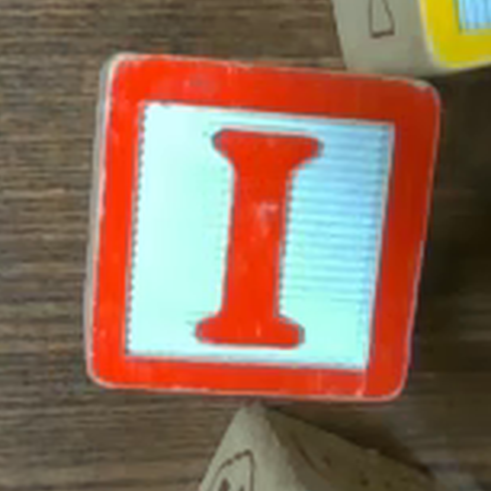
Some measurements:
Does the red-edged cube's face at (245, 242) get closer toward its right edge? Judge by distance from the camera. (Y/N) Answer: N
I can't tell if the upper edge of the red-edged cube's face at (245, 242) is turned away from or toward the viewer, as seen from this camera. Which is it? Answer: toward
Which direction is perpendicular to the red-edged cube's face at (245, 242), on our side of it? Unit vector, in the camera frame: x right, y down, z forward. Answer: [0.15, 0.16, -0.98]
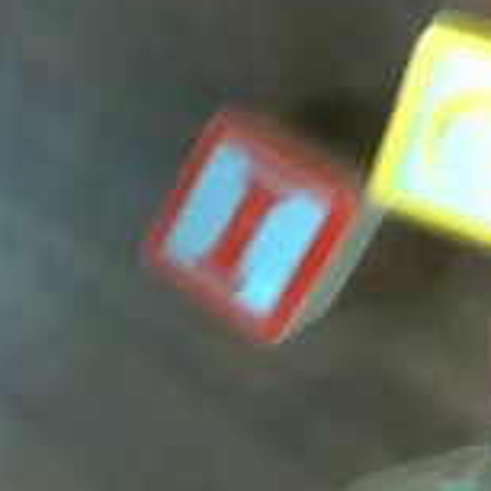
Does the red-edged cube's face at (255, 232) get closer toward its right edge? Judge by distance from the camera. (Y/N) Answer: Y
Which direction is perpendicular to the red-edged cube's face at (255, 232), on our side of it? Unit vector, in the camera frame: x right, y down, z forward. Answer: [-0.36, 0.14, -0.92]
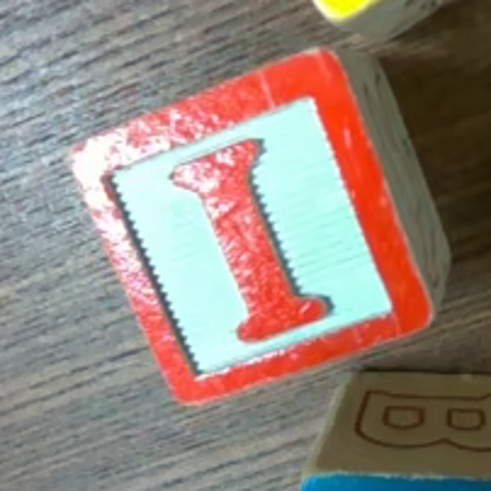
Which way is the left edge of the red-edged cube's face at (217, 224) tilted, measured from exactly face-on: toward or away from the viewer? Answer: away
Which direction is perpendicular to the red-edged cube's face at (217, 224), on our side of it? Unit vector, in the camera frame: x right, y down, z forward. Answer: [-0.30, 0.23, -0.93]
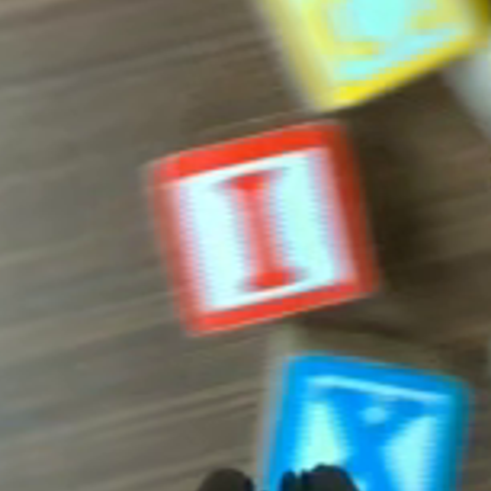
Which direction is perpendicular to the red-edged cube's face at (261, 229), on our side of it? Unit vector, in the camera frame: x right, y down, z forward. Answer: [0.00, 0.13, -0.99]
